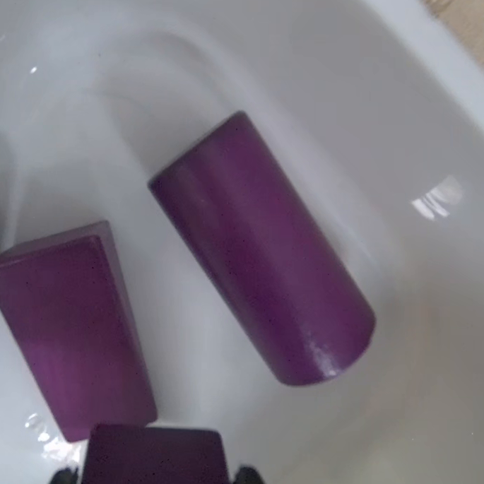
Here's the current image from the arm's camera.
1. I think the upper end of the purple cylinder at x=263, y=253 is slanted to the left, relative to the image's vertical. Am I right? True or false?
True.
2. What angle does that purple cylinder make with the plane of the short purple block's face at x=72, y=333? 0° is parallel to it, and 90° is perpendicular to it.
16 degrees.
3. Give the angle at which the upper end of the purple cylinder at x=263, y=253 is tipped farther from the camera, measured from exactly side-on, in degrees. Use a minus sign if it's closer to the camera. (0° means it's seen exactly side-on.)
-16
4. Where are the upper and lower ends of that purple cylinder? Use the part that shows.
x=194, y=143 and x=340, y=374
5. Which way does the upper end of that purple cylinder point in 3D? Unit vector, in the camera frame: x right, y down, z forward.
(-0.54, -0.81, -0.22)
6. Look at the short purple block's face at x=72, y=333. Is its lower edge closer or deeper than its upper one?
Deeper.
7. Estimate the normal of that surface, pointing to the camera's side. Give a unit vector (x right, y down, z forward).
(0.18, 0.45, -0.87)
